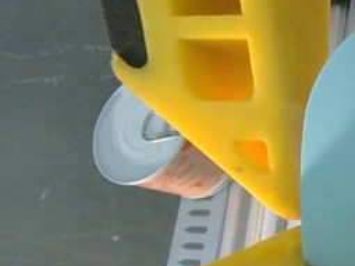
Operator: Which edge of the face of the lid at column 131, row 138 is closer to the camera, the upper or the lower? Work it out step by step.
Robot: Normal (right, down, forward): [-0.62, -0.28, -0.73]
Result: The lower edge.
